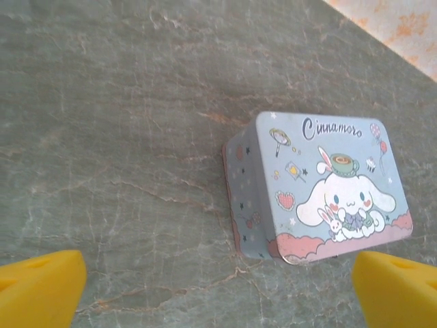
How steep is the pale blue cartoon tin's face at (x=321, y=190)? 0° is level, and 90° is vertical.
0°
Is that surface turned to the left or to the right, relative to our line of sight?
to the right
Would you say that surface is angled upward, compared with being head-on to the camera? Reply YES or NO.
YES
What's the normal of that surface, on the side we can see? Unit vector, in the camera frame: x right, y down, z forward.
(0.41, -0.27, -0.87)
